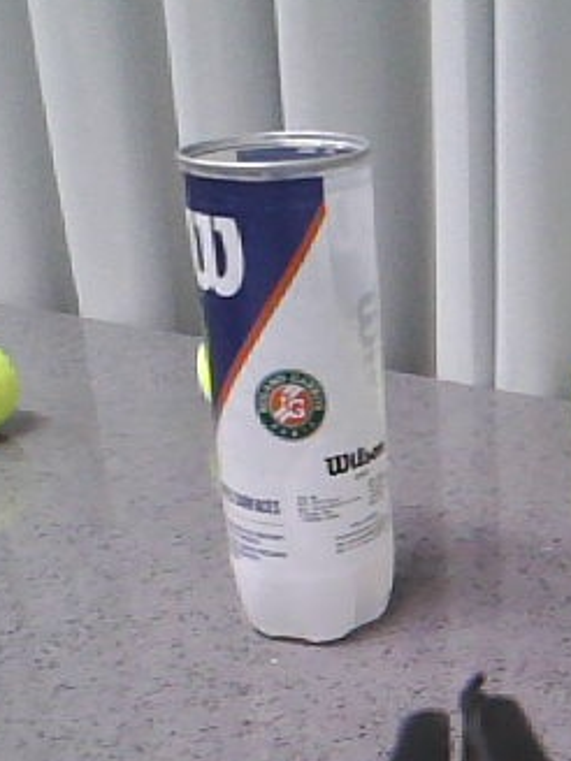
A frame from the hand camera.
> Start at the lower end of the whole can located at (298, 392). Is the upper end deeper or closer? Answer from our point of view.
Closer
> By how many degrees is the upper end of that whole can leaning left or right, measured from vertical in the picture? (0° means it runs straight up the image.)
4° left
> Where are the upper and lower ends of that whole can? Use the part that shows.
(277, 132) and (317, 641)
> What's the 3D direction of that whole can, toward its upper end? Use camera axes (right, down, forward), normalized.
x=-0.07, y=-0.92, z=-0.38
